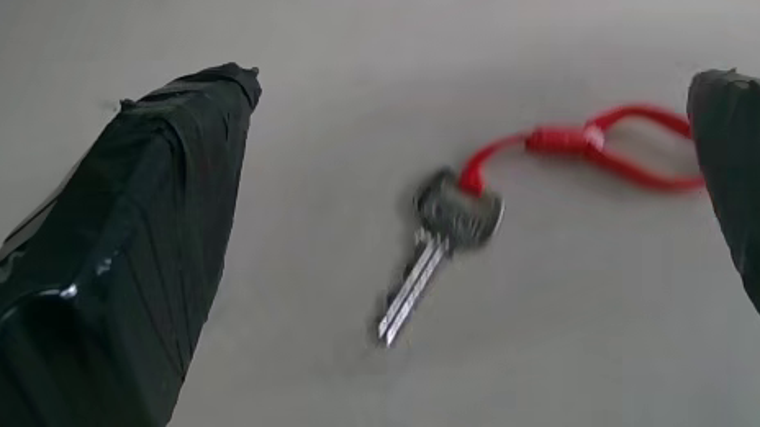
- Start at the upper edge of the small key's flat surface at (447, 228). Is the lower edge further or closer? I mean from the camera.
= Closer.
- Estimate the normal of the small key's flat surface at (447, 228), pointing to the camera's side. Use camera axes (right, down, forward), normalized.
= [0.00, -0.40, -0.92]
